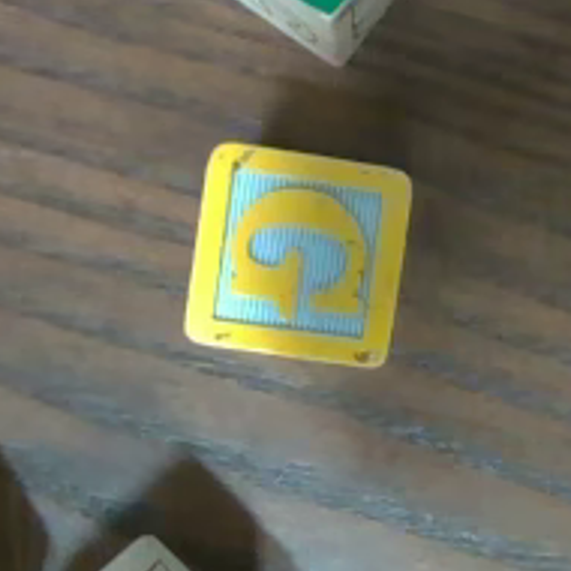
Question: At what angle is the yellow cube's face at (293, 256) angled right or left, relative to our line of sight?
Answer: left by 6 degrees

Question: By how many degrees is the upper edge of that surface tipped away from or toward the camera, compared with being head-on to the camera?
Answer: away from the camera by 2 degrees

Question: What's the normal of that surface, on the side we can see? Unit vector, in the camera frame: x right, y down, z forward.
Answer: x=-0.11, y=-0.01, z=-0.99

